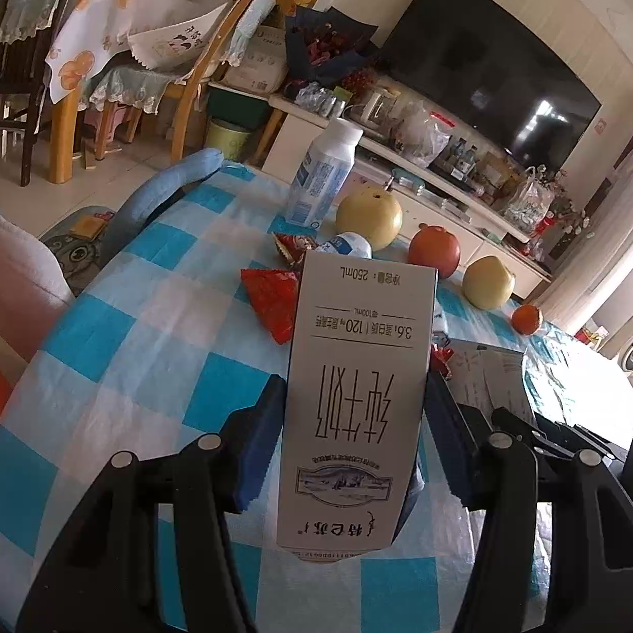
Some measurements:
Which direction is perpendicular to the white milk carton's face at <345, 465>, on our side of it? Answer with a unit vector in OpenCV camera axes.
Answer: x=-0.04, y=-0.02, z=-1.00
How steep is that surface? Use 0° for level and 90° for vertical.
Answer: 50°.
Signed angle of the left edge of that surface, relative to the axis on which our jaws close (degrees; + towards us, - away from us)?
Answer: 4
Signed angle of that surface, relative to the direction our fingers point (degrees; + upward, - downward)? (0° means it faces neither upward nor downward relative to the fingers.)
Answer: 19
